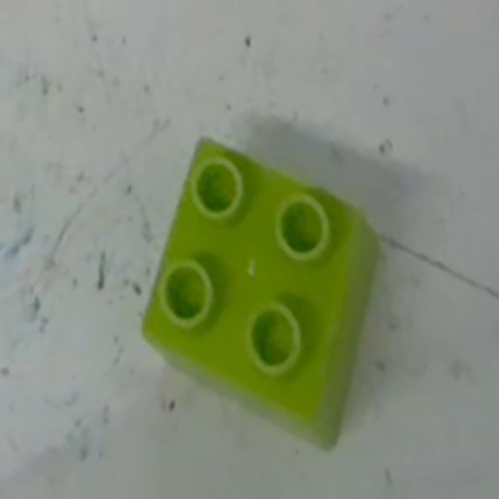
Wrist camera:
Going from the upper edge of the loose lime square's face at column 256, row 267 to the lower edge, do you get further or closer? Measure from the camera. Closer
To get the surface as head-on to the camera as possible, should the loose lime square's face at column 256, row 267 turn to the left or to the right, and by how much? Turn it 11° right
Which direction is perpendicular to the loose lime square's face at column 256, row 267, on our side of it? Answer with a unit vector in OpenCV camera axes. (-0.19, -0.27, -0.94)
